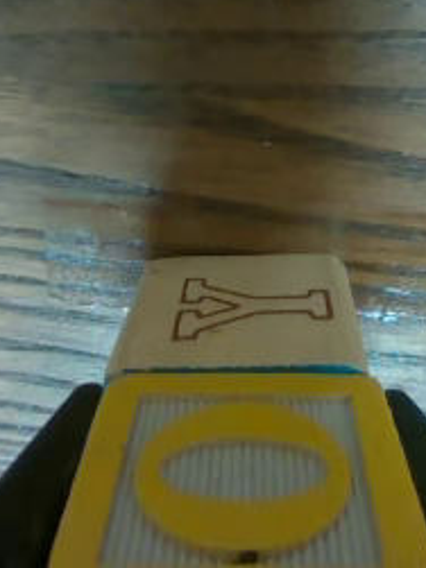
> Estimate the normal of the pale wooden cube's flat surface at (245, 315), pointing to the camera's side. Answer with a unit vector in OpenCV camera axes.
[-0.06, -0.90, -0.44]
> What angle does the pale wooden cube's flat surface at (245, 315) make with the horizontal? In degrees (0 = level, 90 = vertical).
90 degrees
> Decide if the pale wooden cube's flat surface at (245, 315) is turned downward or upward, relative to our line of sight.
up
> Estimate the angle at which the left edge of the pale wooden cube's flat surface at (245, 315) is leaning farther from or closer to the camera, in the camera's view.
farther by 5 degrees
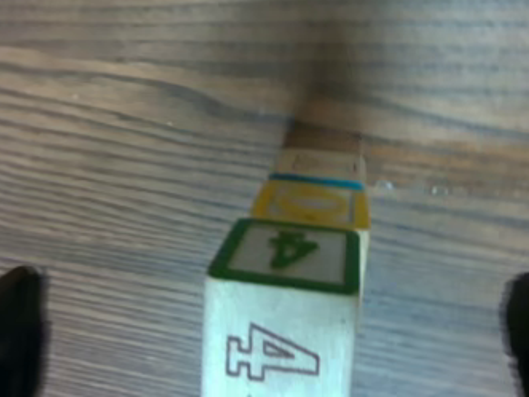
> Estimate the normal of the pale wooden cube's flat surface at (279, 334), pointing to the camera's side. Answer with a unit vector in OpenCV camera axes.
[-0.15, 0.32, -0.93]
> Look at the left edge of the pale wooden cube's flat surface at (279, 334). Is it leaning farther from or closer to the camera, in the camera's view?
farther
